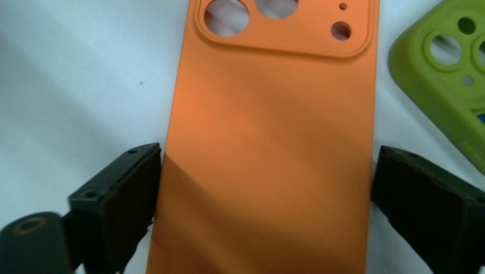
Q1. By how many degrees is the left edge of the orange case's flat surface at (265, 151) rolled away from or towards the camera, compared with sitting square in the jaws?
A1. away by 1 deg

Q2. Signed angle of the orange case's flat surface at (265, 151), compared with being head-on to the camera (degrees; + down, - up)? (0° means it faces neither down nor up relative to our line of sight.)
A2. -3

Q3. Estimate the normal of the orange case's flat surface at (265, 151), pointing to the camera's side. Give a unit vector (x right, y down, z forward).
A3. (-0.02, -0.11, -0.99)

